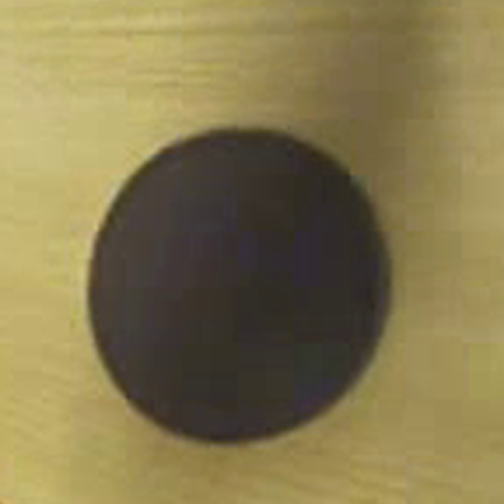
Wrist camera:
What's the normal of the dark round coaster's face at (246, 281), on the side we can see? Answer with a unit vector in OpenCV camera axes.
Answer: [-0.65, 0.10, -0.76]
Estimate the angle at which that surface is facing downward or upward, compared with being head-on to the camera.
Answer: Down by 8 degrees
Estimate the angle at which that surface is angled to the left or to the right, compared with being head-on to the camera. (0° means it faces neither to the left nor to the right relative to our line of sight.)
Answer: Left by 41 degrees
